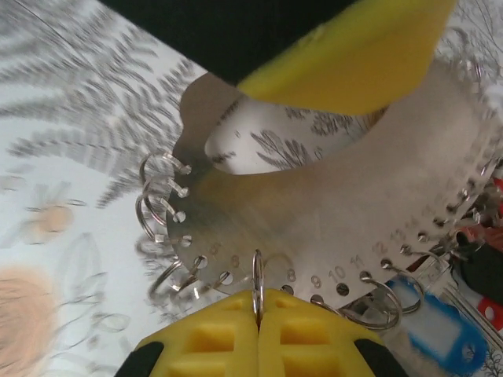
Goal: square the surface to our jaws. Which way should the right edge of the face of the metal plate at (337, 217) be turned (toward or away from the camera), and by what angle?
turn it 3 degrees toward the camera
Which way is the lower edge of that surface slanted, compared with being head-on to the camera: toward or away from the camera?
toward
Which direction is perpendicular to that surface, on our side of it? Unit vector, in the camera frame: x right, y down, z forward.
x=0.05, y=-0.40, z=-0.91
